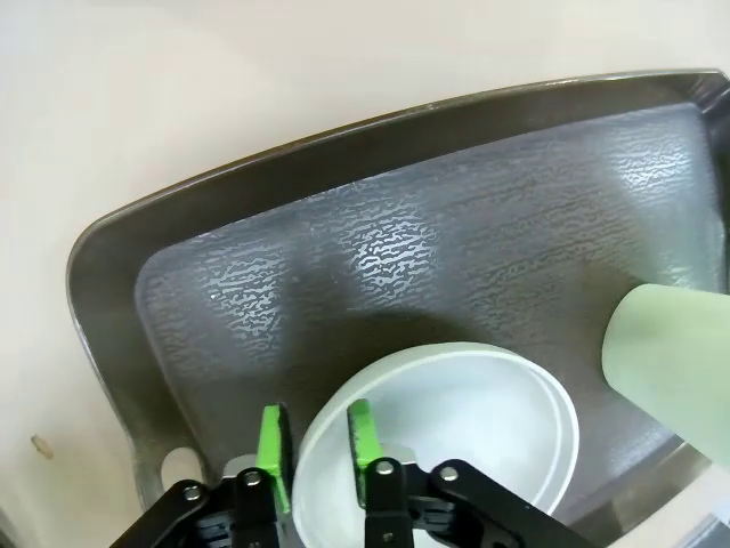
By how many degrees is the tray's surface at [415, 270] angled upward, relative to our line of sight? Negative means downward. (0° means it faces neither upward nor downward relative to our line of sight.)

-8

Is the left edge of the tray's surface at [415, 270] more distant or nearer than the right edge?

Nearer

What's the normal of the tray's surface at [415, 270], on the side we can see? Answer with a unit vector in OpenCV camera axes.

(0.17, 0.15, -0.98)

